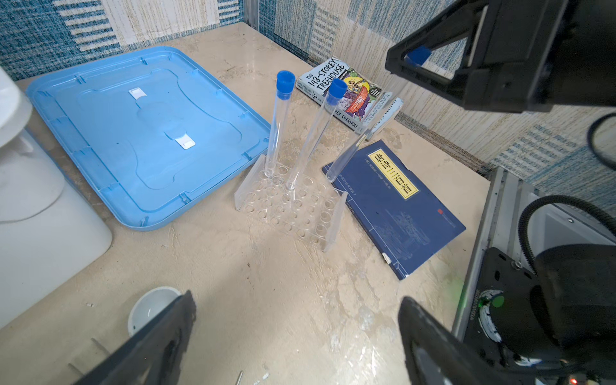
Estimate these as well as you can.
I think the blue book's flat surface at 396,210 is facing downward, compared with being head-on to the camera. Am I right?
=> No.
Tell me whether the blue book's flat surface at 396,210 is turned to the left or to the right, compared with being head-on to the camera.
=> Right.
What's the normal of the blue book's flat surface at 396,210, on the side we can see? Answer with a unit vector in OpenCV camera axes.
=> (0.14, -0.51, -0.85)
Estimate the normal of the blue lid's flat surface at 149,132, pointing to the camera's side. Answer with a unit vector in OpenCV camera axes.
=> (0.21, -0.54, -0.81)
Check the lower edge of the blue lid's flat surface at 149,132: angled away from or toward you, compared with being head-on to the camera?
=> Toward.
